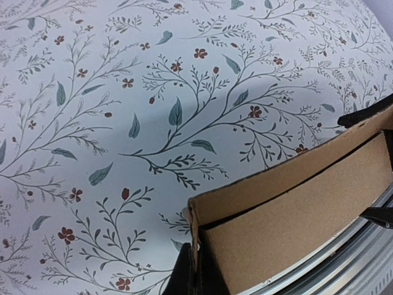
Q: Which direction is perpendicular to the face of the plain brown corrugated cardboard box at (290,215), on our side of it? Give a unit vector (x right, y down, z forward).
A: x=0.13, y=-0.16, z=-0.98
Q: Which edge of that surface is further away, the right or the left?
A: the right edge
